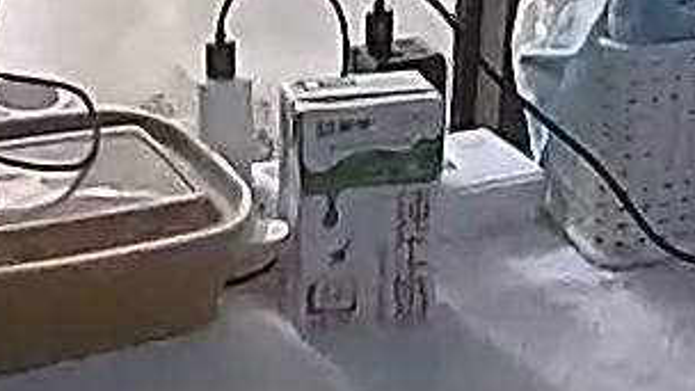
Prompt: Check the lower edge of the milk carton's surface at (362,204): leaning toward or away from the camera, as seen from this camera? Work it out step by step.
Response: Normal (right, down, forward): (0.26, 0.38, -0.89)
Result: Away.

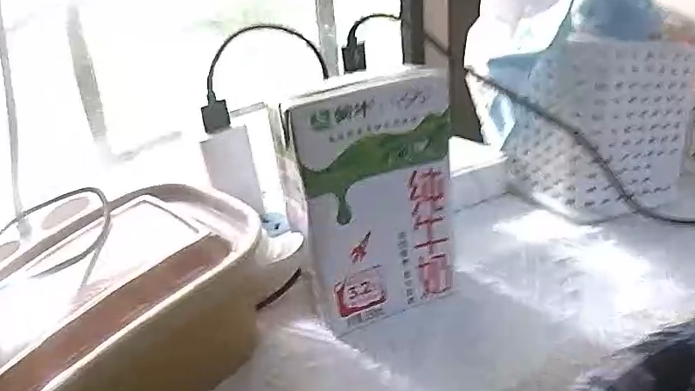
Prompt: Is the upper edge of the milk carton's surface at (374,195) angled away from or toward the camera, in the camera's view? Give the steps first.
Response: Normal (right, down, forward): (0.35, 0.29, -0.89)
Result: Toward.

